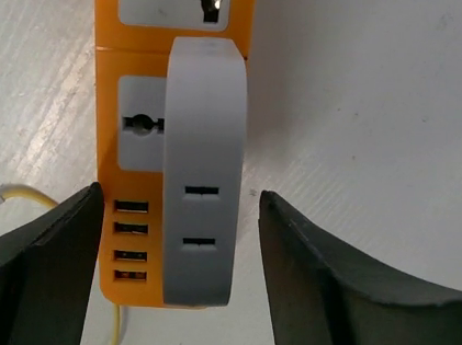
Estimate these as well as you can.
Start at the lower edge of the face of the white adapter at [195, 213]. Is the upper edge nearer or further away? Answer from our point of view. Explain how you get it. Normal (right, down, forward): [0.07, 0.42, -0.90]
Result: nearer
